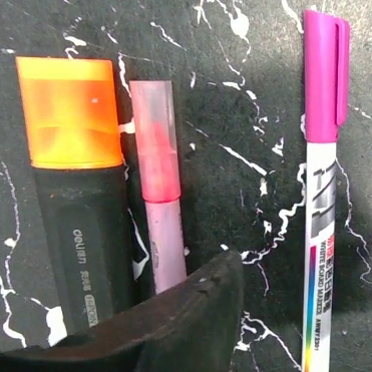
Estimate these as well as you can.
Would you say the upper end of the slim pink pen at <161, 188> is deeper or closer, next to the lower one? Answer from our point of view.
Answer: Closer.
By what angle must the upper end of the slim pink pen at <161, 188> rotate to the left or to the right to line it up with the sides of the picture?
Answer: Turn it right by 5°.
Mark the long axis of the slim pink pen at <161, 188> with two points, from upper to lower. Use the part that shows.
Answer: <151, 81> and <171, 291>
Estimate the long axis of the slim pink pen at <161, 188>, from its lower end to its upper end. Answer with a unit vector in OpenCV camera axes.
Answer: x=-0.07, y=-0.97, z=-0.22
